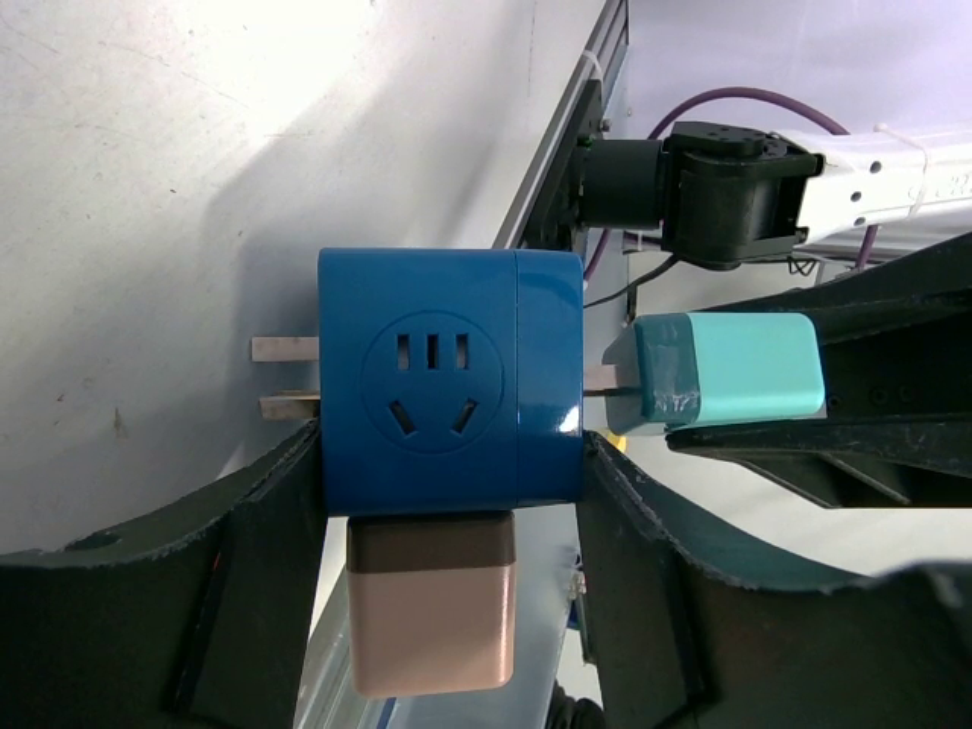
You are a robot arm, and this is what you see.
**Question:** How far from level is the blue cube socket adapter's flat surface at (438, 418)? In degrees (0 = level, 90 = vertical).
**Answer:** 62°

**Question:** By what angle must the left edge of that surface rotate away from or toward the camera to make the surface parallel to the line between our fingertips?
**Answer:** turn it away from the camera by 10°

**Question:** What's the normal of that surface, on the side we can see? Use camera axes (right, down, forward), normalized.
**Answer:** (0.16, 0.00, -0.99)

